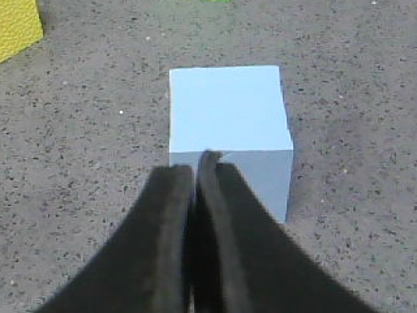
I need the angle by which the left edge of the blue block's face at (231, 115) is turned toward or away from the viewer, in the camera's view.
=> 2 degrees toward
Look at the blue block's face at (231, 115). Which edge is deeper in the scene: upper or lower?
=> upper
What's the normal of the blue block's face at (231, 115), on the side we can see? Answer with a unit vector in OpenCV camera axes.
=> x=0.00, y=-0.64, z=-0.76
